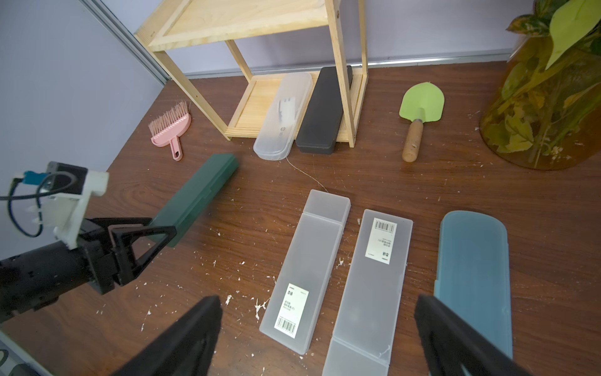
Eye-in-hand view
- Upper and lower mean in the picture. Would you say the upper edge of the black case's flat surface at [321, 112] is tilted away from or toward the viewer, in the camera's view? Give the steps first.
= Normal (right, down, forward): x=-0.26, y=-0.47, z=-0.84
Result: away
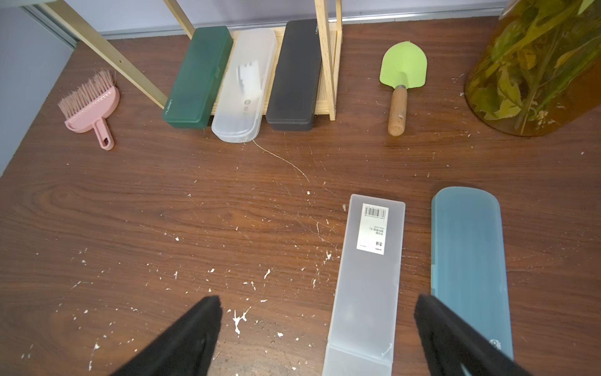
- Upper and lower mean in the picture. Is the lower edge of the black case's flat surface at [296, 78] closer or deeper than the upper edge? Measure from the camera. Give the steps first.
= Normal (right, down, forward): x=-0.17, y=-0.38, z=-0.91
Result: closer
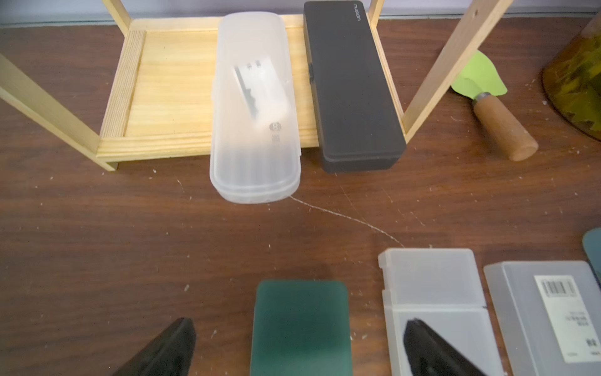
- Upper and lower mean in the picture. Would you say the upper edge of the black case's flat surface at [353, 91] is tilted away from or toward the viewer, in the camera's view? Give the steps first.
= Normal (right, down, forward): x=0.02, y=-0.42, z=-0.91
Result: away
